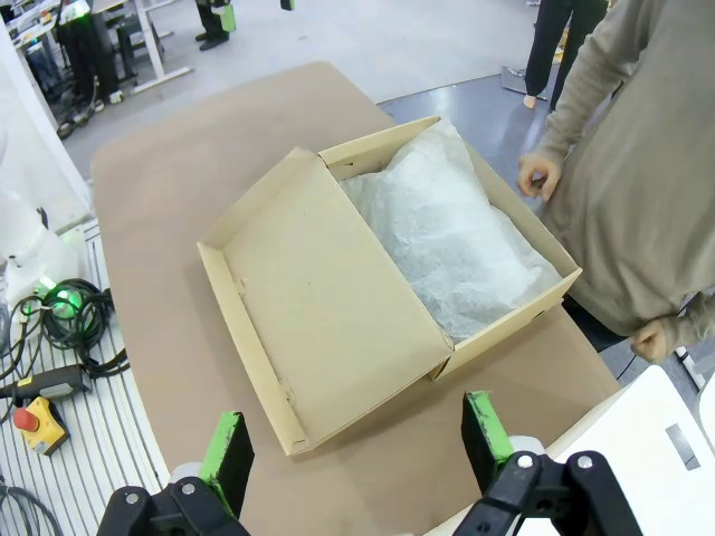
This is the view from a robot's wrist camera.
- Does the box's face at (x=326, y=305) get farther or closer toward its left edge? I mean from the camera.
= farther
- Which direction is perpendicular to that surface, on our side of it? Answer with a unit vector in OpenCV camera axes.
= x=-0.52, y=-0.16, z=-0.84
